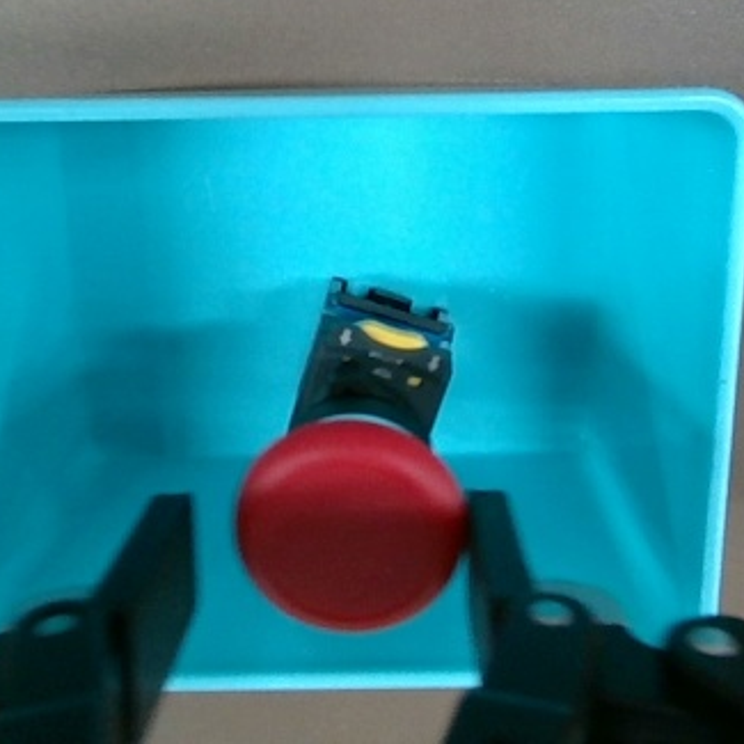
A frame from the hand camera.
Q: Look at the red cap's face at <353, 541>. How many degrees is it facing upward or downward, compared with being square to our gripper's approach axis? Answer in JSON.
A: {"direction": "down", "degrees": 7}
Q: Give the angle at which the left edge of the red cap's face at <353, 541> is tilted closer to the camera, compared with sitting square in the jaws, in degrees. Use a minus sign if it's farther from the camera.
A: -2
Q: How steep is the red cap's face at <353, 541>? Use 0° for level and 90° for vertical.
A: 4°
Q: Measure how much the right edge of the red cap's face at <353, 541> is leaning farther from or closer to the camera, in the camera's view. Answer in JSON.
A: {"direction": "closer", "degrees": 4}
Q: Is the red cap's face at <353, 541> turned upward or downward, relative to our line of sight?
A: down
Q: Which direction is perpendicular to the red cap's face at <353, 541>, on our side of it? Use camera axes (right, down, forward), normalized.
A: (-0.04, 0.38, -0.92)
